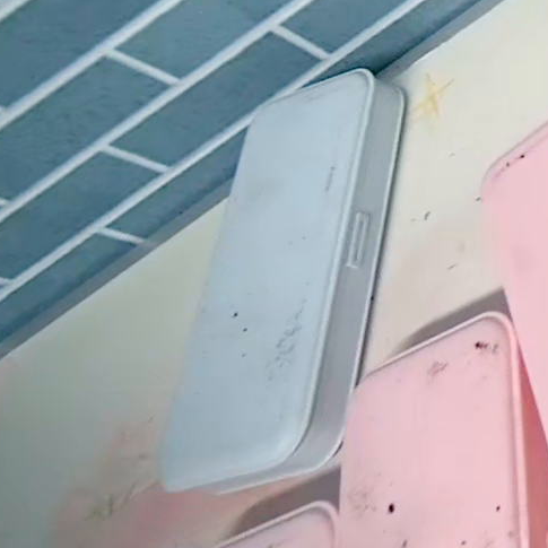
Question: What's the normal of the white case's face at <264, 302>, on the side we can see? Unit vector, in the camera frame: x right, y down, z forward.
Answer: x=-0.77, y=-0.33, z=-0.55

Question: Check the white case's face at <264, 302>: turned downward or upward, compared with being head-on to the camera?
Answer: upward

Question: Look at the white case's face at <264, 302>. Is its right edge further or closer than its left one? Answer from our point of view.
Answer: closer

